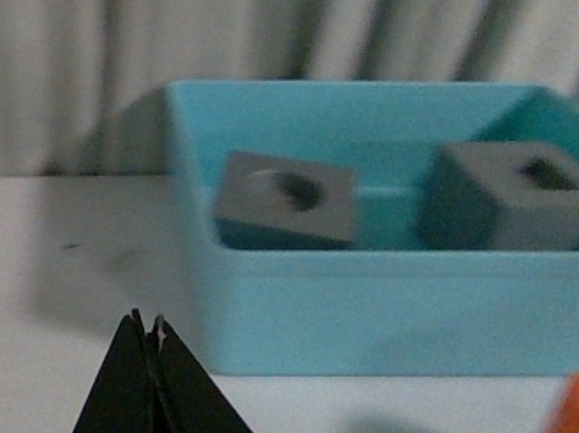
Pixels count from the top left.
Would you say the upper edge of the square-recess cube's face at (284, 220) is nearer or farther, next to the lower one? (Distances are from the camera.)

farther

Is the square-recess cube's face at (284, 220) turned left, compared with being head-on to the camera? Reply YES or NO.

NO

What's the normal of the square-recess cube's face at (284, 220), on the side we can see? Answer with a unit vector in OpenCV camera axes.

[0.19, -0.77, -0.61]

